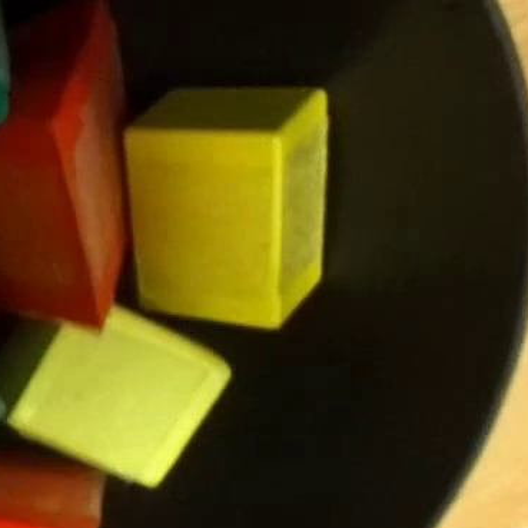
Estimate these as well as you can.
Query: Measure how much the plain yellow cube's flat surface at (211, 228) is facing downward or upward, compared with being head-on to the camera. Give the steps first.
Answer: Normal (right, down, forward): x=-0.28, y=0.44, z=-0.85
Result: down by 26 degrees
